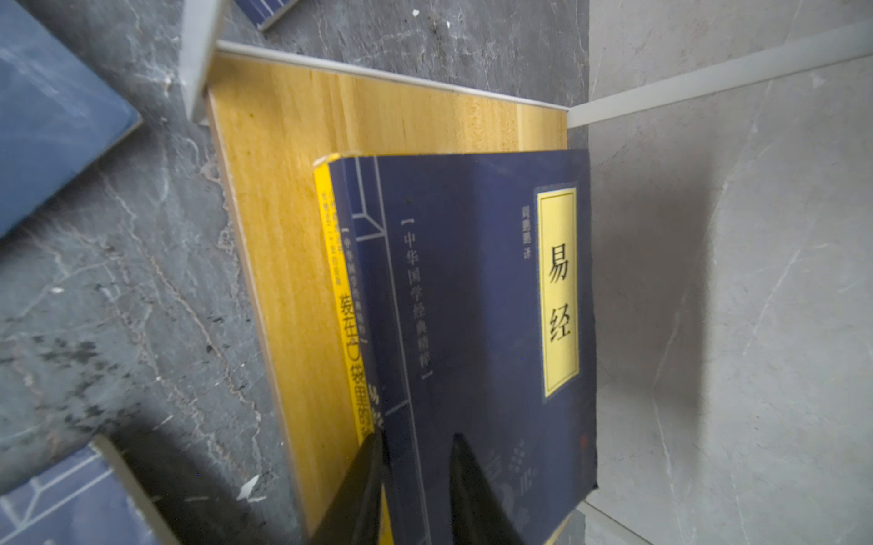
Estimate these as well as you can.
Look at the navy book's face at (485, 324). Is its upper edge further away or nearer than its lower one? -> nearer
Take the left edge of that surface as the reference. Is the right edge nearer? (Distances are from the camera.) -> no
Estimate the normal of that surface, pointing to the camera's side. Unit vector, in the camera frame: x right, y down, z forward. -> x=0.65, y=0.08, z=-0.75
